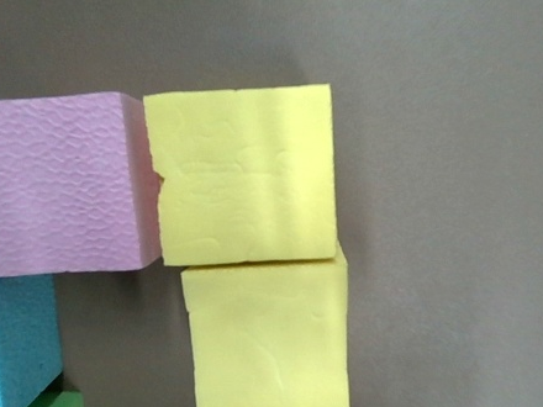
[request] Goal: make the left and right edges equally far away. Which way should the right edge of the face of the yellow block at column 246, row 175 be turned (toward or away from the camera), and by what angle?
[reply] Turn it 9 degrees away from the camera
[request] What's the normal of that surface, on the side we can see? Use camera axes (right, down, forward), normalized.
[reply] (-0.10, 0.04, -0.99)
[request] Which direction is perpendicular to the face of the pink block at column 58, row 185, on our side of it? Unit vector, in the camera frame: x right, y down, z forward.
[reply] (-0.06, 0.04, -1.00)
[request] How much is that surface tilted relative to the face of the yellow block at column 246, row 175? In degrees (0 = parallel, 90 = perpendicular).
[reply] 2 degrees
